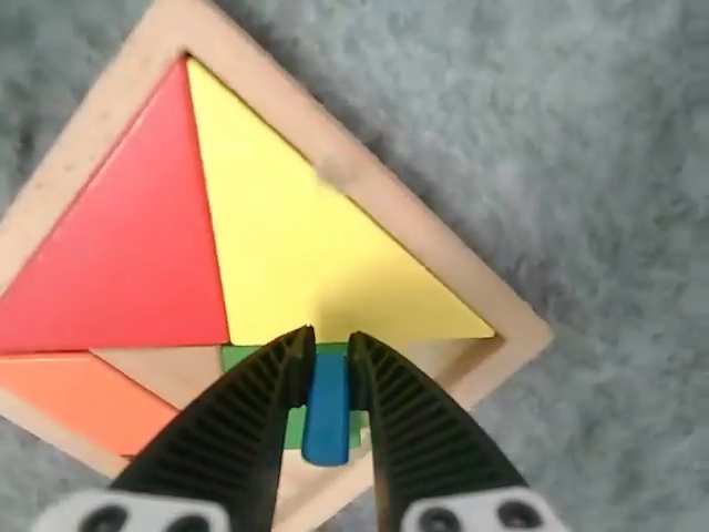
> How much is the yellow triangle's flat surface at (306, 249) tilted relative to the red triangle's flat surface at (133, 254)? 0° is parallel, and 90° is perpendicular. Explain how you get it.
Normal (right, down, forward): (0.03, 0.41, -0.91)
Other normal: (0.01, 0.40, -0.92)
Result: 1°.
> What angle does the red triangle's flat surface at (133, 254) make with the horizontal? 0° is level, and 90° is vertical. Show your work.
Normal (right, down, forward): (0.01, 0.40, -0.92)
Up: (0.02, 0.41, -0.91)
Result: 1°.
